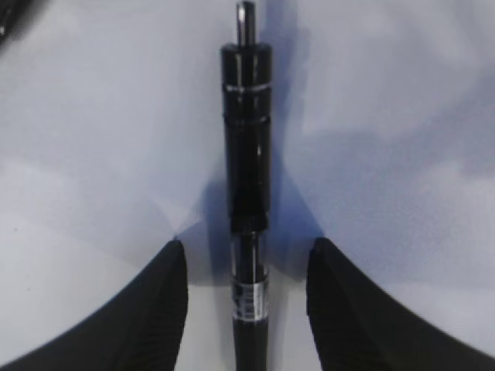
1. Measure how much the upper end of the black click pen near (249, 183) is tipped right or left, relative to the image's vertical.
1 degree left
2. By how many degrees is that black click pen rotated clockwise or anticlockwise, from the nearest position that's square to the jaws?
1 degree anticlockwise
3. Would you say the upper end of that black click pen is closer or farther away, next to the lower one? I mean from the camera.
Closer
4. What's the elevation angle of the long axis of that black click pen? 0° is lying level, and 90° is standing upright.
1 degree
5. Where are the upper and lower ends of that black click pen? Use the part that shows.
(246, 1) and (251, 370)
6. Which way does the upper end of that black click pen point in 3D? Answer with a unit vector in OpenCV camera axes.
[-0.01, -0.87, -0.48]
